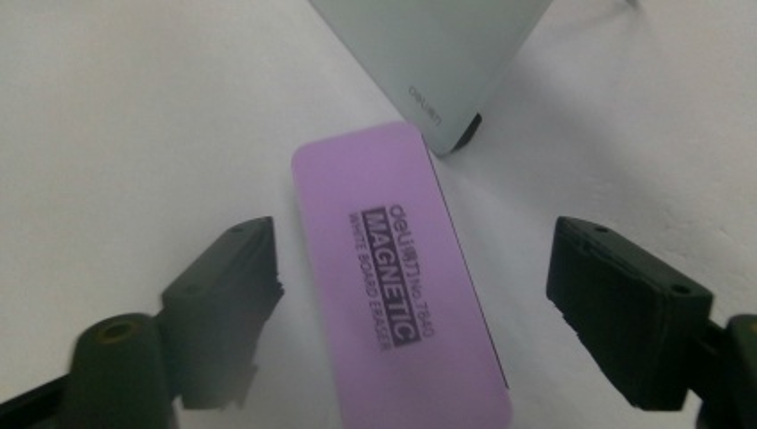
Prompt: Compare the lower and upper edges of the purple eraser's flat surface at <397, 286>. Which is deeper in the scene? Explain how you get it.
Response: Normal (right, down, forward): (-0.04, -0.33, -0.94)
Result: The upper edge.

